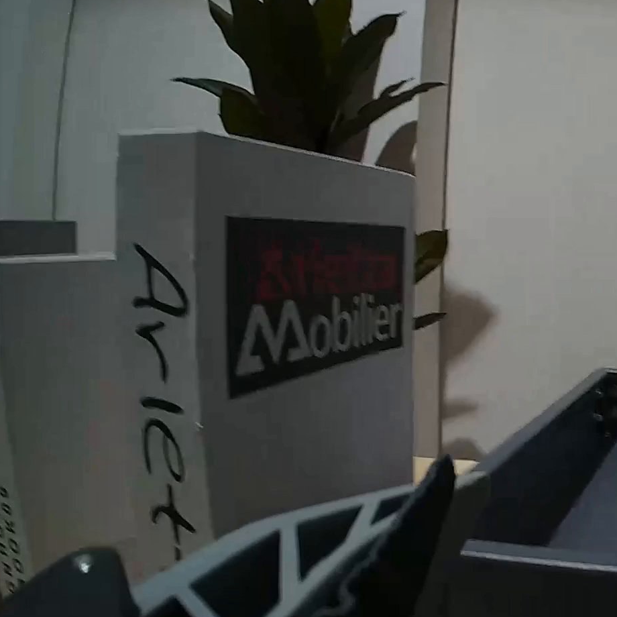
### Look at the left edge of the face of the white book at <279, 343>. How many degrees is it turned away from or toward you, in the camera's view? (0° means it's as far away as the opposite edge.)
54 degrees toward me

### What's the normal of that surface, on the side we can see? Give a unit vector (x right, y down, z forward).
(0.83, 0.06, -0.56)

